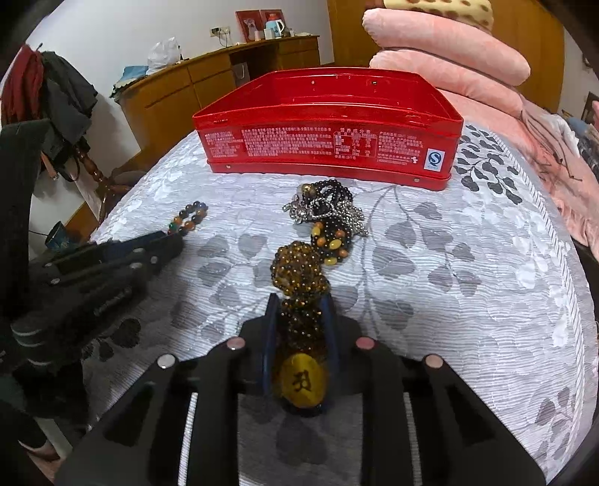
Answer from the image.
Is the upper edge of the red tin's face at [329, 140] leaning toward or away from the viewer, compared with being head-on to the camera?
Toward the viewer.

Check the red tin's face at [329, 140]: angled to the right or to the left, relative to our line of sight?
To the left.

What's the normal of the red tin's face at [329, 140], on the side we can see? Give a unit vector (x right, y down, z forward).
(-0.27, 0.76, -0.59)

